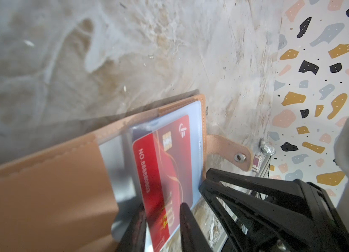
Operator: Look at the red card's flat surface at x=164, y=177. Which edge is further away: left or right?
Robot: the right edge
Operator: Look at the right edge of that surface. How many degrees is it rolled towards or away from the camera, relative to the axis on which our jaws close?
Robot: 45° away from the camera
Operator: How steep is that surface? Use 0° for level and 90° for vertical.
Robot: 1°
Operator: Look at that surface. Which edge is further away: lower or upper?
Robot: the lower edge
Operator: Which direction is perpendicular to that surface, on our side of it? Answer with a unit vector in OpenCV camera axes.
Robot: x=0.76, y=0.13, z=-0.64
